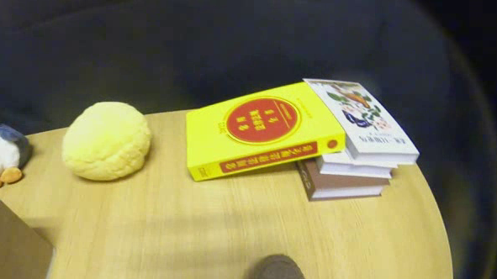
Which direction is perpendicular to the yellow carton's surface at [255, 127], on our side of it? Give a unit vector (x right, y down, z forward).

[-0.23, -0.71, -0.66]

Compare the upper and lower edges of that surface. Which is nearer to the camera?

lower

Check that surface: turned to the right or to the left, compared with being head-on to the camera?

left

